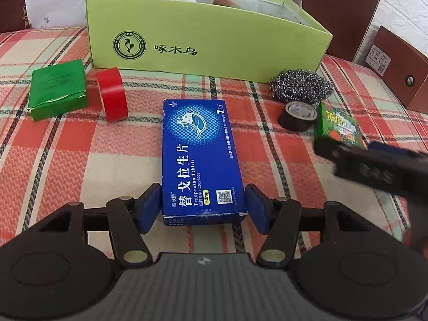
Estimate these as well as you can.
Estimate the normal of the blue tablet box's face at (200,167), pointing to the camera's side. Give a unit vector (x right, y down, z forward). (0.13, -0.56, -0.82)
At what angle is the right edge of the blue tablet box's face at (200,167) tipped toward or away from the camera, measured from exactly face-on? away by 6°
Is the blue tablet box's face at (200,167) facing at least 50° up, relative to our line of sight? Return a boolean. false
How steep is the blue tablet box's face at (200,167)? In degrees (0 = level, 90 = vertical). 5°
